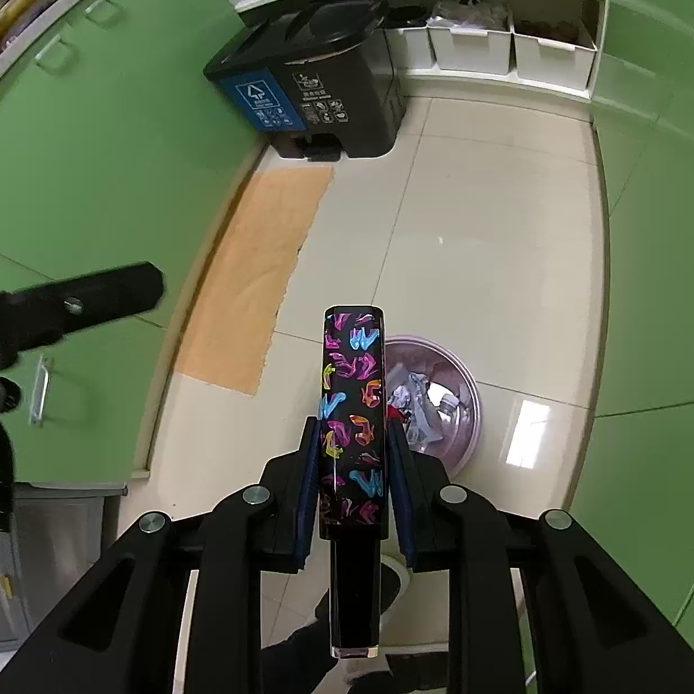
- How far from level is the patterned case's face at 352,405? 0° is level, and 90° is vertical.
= 18 degrees.
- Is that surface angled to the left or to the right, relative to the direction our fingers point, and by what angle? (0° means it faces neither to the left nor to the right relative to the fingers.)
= 1 degree left.
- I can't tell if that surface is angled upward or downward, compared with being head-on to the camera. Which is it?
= Up.
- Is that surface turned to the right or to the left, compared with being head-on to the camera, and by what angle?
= 1 degree left.
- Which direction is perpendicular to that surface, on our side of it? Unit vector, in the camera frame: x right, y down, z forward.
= (-0.03, -0.36, -0.93)
